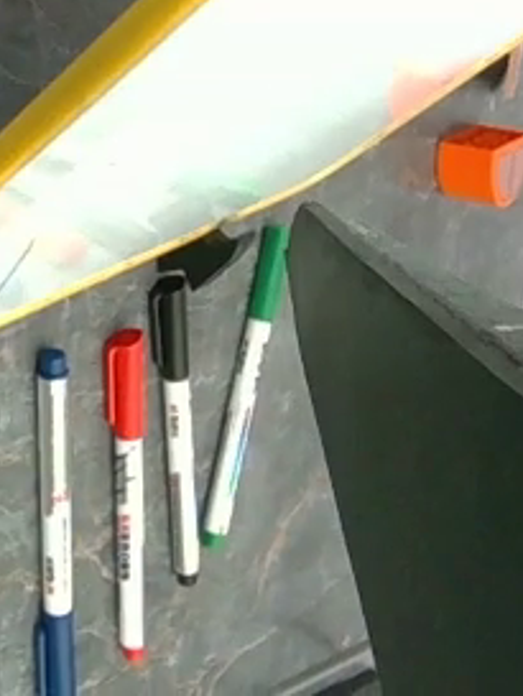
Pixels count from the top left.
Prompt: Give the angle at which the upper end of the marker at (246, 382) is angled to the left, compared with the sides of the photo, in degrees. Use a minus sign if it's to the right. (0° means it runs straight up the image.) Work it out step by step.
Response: Ends: upper (279, 225); lower (210, 547)
Result: -12

